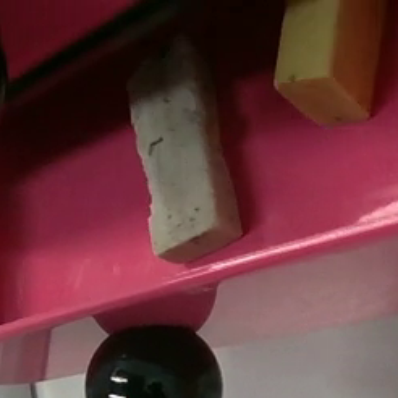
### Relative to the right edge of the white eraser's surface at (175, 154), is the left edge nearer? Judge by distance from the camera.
No

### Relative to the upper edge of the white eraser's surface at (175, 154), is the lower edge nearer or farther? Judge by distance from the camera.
Nearer

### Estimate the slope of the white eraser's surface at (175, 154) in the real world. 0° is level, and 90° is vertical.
7 degrees

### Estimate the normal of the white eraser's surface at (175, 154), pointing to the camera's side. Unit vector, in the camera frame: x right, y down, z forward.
x=-0.51, y=-0.23, z=-0.83

